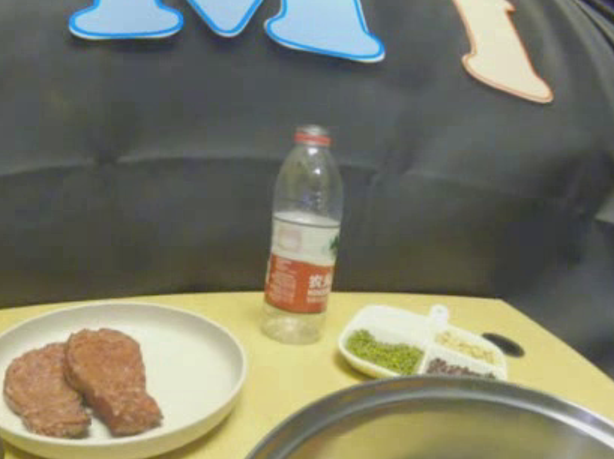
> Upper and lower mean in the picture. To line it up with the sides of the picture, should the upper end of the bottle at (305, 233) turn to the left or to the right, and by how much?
Turn it left by 8 degrees
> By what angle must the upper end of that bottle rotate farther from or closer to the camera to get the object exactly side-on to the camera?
Turn it farther from the camera by 4 degrees
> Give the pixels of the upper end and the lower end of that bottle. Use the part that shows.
(315, 125) and (287, 342)
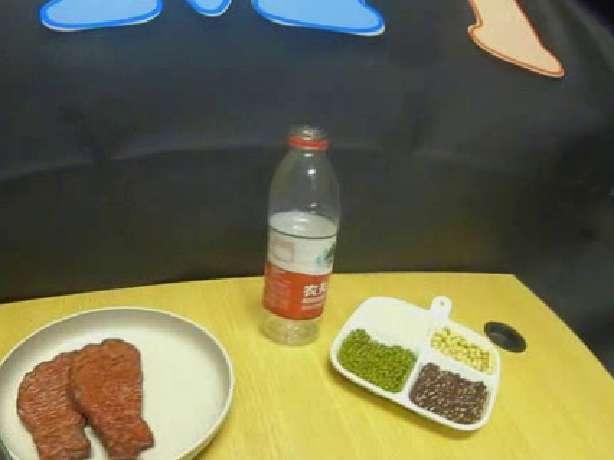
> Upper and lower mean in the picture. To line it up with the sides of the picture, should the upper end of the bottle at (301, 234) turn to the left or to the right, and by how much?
Turn it left by 5 degrees
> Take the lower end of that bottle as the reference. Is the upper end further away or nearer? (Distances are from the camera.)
Nearer
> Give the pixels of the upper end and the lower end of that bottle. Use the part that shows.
(306, 125) and (286, 343)
